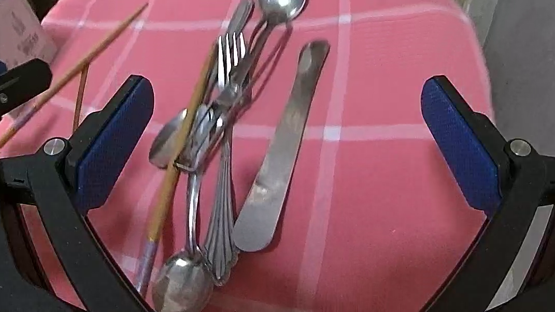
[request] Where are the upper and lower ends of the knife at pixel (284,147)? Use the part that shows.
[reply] (319,38) and (246,252)
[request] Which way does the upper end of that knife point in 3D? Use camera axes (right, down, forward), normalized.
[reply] [0.28, -0.86, 0.43]
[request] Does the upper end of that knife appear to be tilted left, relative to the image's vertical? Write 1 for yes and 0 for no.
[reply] 0
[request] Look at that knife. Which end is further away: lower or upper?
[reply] The upper end.
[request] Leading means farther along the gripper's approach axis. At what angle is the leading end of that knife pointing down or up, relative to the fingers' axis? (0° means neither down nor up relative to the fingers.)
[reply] 18 degrees up.
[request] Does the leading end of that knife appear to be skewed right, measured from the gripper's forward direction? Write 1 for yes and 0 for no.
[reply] 1
